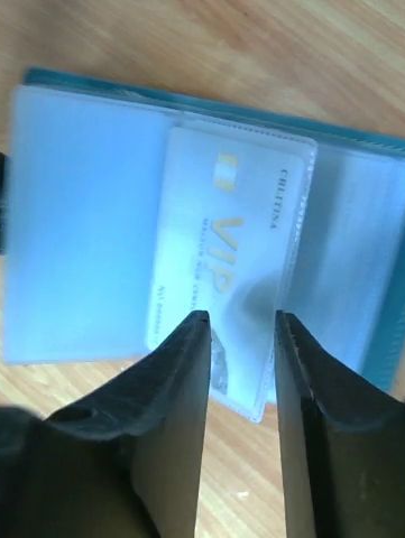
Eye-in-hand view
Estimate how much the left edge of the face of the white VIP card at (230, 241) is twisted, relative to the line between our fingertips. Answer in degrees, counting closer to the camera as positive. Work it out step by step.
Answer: Normal (right, down, forward): (-0.57, 0.21, -0.79)
Line between the fingertips: (1.00, -0.01, -0.10)
Result: -29
